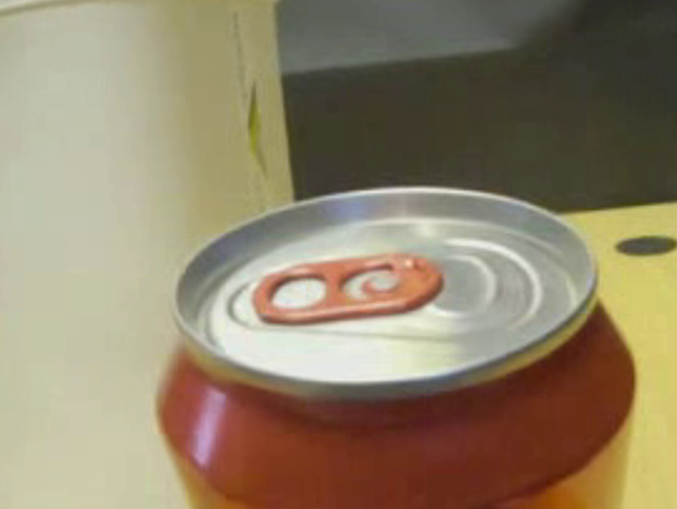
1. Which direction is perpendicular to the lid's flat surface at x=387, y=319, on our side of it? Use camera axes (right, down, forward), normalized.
x=-0.14, y=-0.82, z=-0.55
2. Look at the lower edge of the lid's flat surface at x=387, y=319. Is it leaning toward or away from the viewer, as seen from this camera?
toward
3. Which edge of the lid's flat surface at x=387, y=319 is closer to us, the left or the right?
right
